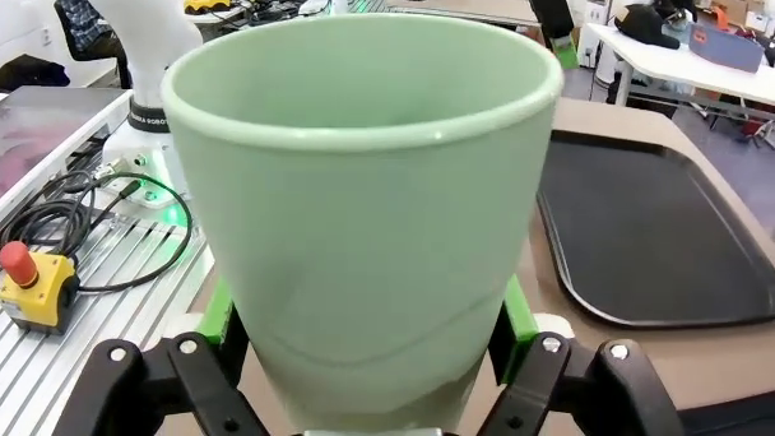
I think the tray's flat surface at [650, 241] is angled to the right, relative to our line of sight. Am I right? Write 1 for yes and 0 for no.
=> 1
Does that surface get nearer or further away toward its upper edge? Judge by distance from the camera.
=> Further away
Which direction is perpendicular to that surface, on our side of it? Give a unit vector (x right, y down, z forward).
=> x=0.07, y=-0.80, z=-0.60
